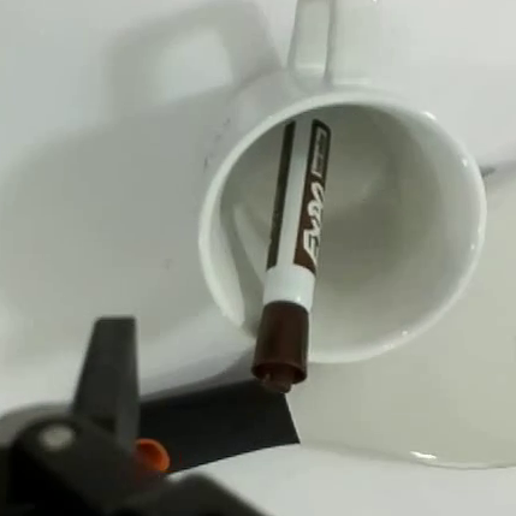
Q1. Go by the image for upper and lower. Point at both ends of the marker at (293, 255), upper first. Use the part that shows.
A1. (310, 119) and (276, 391)

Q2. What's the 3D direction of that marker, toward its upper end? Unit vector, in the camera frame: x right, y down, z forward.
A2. x=0.12, y=-0.85, z=0.52

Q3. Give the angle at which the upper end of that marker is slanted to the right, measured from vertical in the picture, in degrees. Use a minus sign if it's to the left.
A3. 7

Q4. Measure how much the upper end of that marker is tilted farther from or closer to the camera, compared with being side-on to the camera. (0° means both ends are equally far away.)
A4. 33 deg farther

